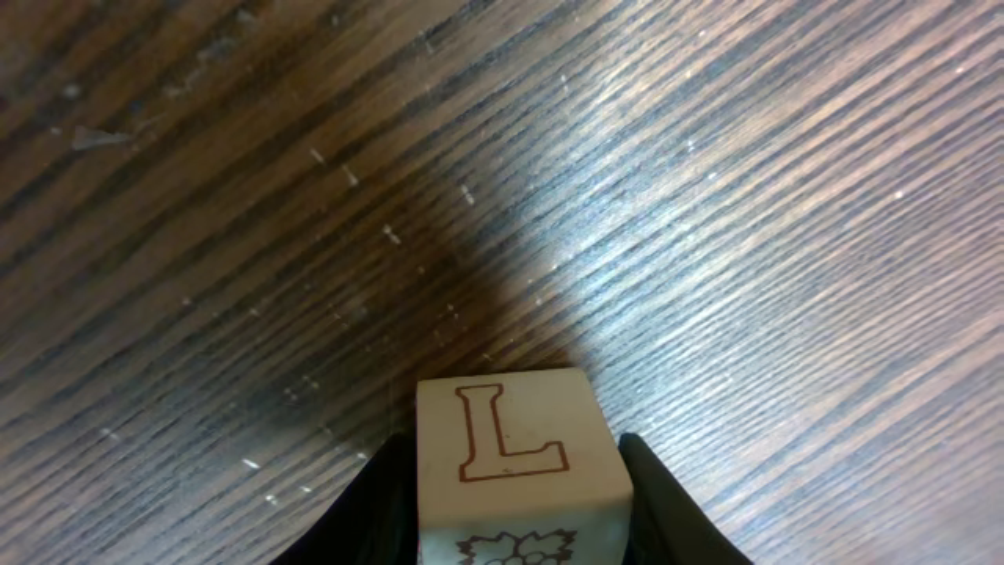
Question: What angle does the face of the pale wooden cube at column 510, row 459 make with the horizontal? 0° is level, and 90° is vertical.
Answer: 86 degrees

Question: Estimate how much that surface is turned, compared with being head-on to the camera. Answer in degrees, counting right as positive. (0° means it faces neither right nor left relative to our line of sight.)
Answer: 3

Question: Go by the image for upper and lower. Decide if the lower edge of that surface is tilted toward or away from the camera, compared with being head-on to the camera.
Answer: Toward

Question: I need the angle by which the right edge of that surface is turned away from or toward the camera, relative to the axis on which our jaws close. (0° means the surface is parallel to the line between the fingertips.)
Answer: 2 degrees away

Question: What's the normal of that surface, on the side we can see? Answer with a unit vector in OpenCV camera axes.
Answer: [0.04, -0.82, -0.58]

